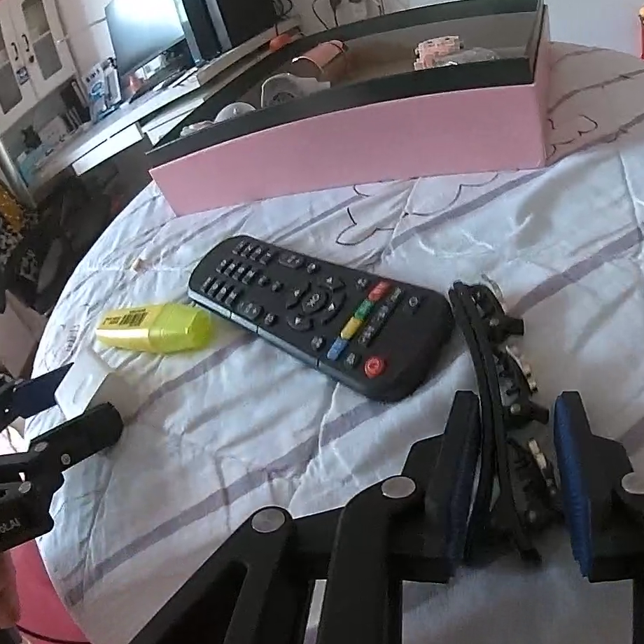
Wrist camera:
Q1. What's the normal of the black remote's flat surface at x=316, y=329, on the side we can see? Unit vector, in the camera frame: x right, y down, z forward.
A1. x=-0.42, y=-0.60, z=-0.67

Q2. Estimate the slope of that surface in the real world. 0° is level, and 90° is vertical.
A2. 2°

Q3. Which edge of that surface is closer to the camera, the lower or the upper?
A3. lower

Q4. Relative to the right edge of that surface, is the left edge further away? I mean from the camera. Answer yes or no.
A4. yes

